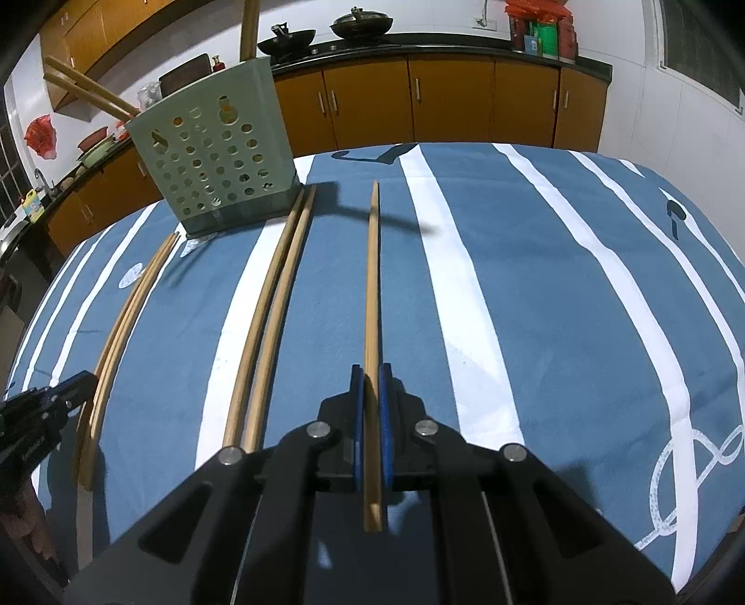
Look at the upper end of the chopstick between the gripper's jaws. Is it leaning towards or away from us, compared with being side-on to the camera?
Away
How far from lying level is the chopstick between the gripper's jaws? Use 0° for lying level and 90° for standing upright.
1°
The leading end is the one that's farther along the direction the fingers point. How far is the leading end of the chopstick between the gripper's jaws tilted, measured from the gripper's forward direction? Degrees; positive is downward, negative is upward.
-35
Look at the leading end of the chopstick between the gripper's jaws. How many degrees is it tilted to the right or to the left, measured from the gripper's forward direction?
Right by 1°
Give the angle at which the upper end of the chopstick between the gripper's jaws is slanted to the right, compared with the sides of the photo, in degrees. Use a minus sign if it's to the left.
1
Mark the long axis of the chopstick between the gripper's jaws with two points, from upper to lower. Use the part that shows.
(373, 180) and (370, 532)
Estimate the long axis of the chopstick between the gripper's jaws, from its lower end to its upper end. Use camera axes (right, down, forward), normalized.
[0.01, -0.76, 0.65]
